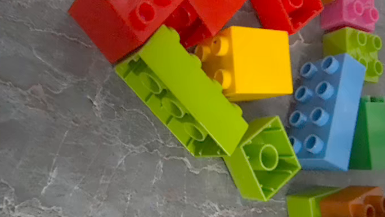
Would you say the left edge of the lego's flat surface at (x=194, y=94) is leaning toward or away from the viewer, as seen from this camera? toward
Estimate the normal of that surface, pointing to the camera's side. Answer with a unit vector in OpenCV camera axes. x=0.52, y=-0.08, z=-0.85
